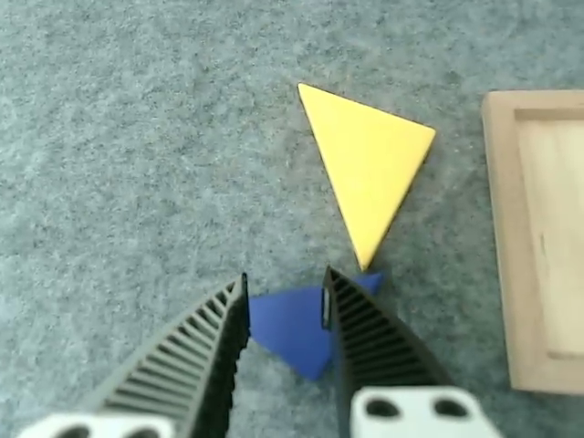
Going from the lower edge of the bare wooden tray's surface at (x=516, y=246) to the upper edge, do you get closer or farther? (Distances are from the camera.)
Farther

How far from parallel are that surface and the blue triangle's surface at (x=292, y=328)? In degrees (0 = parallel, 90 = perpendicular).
8°

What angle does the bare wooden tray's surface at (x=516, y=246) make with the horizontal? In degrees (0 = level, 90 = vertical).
9°

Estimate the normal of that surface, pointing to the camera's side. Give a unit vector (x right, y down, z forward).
x=0.00, y=-0.28, z=-0.96

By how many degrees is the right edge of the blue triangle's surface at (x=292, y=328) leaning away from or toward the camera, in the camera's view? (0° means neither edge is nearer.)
Toward the camera by 7°

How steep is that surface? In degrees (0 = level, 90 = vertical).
1°

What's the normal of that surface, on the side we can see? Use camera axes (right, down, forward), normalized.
x=-0.12, y=-0.32, z=-0.94

